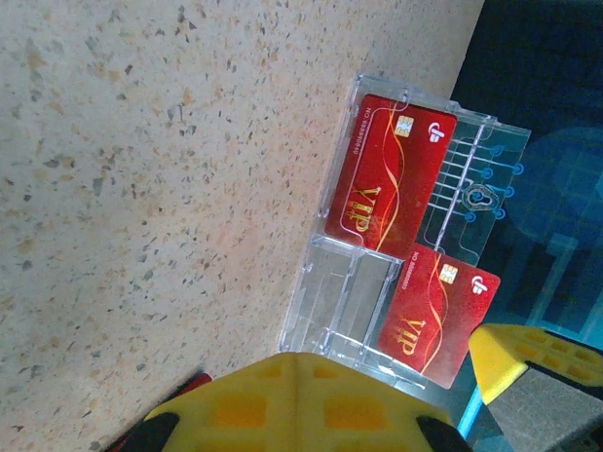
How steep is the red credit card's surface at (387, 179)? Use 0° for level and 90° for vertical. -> 81°
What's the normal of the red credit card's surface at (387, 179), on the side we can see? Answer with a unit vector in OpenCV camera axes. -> [-0.29, 0.20, -0.94]
